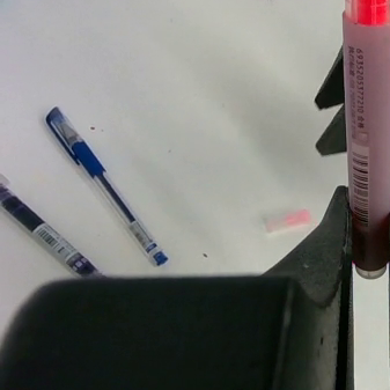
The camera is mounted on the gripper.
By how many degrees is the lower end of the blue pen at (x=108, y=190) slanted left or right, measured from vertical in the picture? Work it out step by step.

Ends: lower (x=162, y=264); upper (x=50, y=110)
Result: Right by 36 degrees

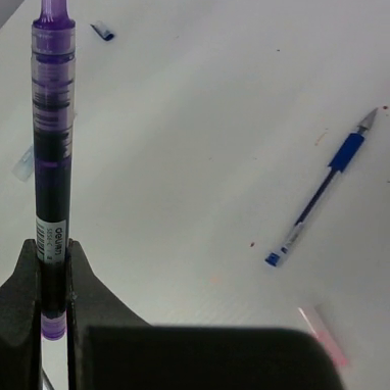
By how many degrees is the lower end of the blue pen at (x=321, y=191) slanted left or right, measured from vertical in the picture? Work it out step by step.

Ends: lower (x=272, y=266); upper (x=375, y=108)
Result: Left by 33 degrees

